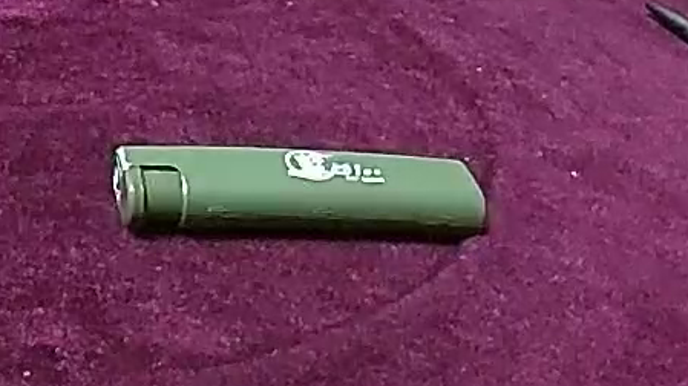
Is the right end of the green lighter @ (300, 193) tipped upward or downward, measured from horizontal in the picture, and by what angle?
down by 2°
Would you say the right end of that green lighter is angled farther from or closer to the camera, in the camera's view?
farther
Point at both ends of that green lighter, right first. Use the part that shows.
(487, 206) and (112, 191)
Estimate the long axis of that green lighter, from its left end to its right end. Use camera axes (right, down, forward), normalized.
(0.94, 0.03, 0.35)
